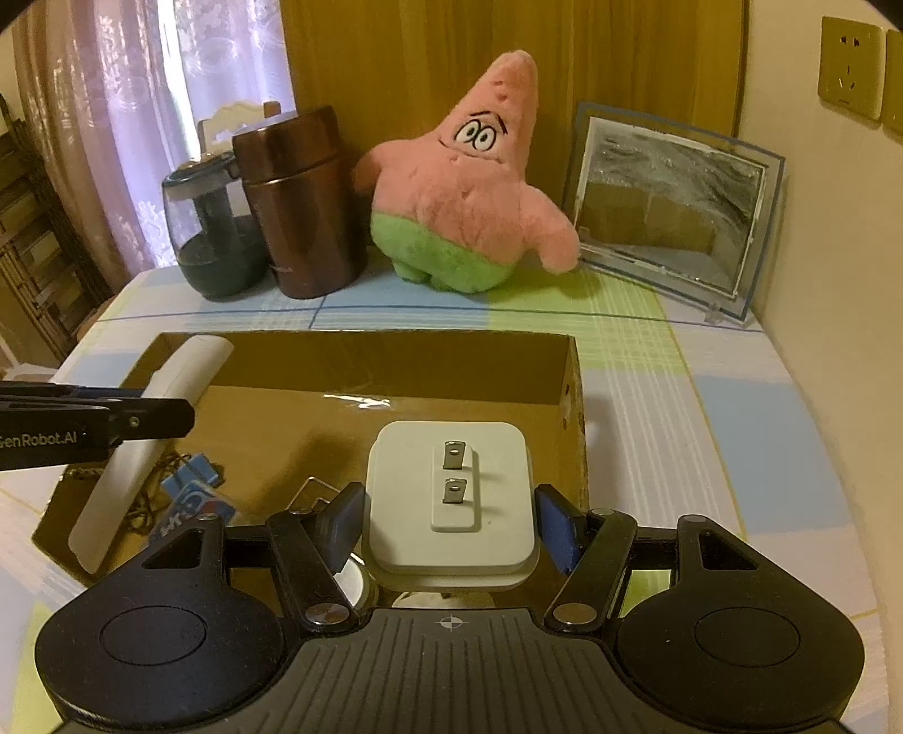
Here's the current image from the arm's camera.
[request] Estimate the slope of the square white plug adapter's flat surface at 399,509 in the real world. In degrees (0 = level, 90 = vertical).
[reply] 4 degrees.
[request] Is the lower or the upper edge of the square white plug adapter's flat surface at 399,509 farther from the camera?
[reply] The upper edge.
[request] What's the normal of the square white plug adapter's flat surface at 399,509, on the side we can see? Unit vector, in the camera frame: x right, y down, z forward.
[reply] x=-0.01, y=-0.71, z=-0.71
